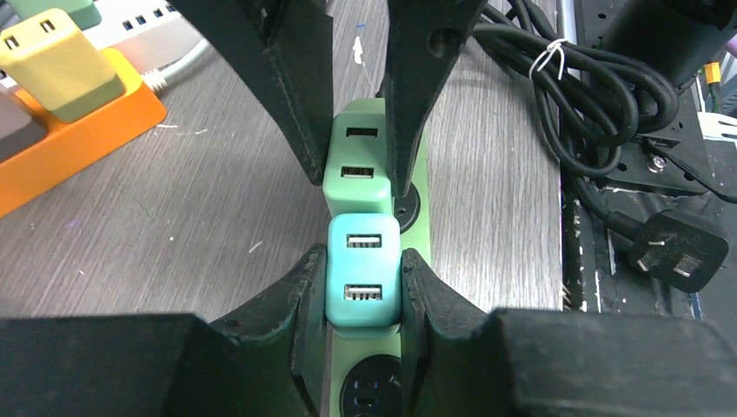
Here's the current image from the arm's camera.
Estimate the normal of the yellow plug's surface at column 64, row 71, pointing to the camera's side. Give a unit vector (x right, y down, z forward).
[0.67, 0.64, -0.37]

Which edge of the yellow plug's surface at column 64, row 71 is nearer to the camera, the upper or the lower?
Upper.

